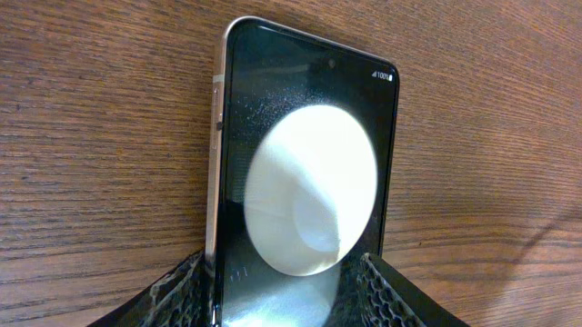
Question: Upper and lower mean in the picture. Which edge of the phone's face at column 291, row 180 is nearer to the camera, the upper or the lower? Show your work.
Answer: Normal (right, down, forward): x=0.43, y=0.10, z=-0.89
Result: the upper edge

